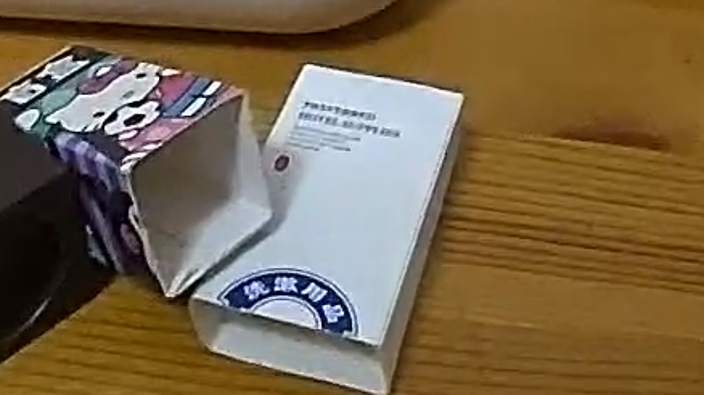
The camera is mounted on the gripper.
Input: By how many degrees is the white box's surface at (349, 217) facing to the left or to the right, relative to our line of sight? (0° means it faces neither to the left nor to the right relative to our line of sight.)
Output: Right by 6 deg
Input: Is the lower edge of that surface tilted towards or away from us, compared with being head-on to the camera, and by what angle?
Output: Towards by 40 deg
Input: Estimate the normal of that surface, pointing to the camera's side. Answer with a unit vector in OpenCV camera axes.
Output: (0.08, -0.66, -0.75)
